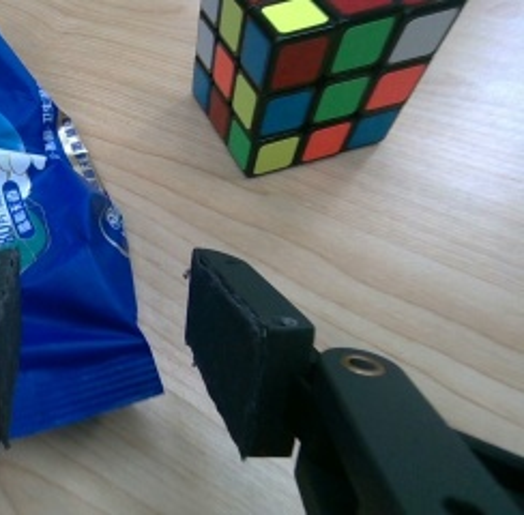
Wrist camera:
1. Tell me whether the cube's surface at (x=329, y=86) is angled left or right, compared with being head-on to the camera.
right
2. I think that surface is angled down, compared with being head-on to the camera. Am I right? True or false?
true
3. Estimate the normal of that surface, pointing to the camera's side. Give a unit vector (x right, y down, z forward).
[0.41, 0.78, -0.47]
